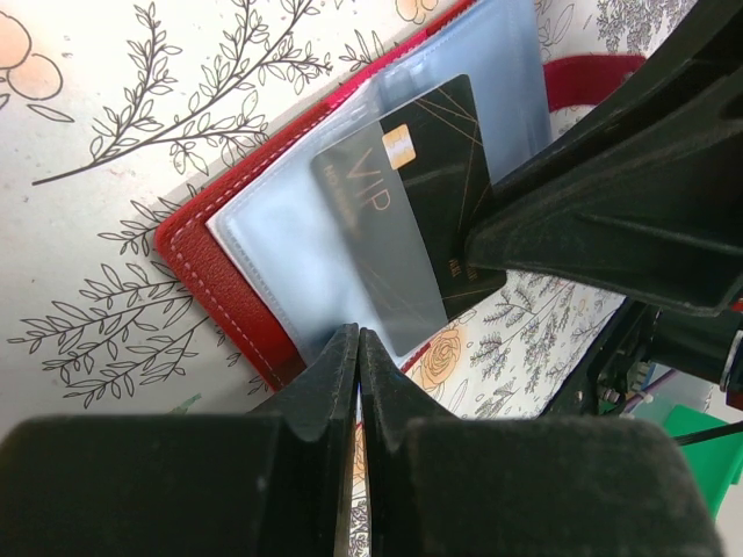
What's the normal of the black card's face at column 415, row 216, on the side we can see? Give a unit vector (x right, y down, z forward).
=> x=0.50, y=0.36, z=-0.78
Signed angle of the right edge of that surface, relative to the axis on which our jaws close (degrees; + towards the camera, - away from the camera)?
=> -29
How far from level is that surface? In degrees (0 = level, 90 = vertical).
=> 12°
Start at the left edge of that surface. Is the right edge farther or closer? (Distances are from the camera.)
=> Farther
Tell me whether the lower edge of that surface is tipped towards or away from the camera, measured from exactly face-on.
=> Away
